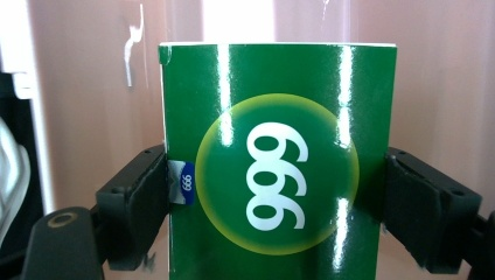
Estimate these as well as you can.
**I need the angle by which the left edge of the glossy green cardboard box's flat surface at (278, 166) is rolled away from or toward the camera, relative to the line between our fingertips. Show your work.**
Normal (right, down, forward): x=-0.03, y=0.14, z=-0.99
Line between the fingertips: x=1.00, y=0.01, z=0.01
Result: 2 deg away from the camera

